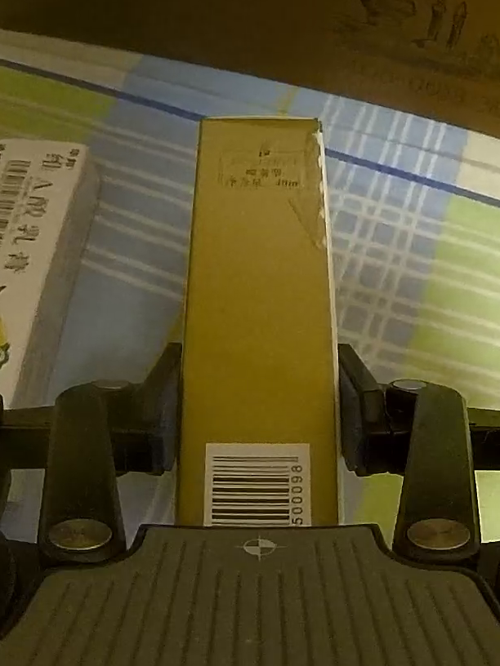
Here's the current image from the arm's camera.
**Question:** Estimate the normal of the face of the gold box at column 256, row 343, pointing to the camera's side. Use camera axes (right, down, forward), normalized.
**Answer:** [-0.04, -0.34, -0.94]

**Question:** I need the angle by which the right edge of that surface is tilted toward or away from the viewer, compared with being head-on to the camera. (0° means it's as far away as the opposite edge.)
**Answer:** Toward the viewer by 2 degrees

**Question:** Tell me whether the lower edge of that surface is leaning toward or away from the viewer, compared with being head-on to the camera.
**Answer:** Toward the viewer

